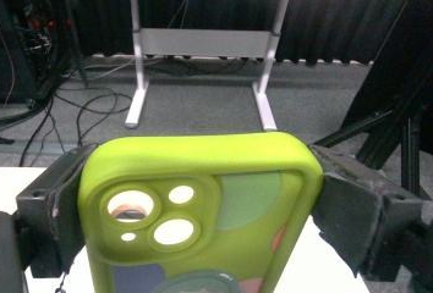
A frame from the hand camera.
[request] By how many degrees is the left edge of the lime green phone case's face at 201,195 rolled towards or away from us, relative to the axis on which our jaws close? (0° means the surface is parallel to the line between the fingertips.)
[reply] 8° towards us
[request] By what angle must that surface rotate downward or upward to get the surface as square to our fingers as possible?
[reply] turn it 10° upward
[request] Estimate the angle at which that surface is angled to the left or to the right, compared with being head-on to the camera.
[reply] 16° to the right
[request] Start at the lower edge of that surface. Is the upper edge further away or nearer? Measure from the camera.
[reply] nearer
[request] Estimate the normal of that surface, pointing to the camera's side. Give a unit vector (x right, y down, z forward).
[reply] (0.28, 0.47, -0.84)
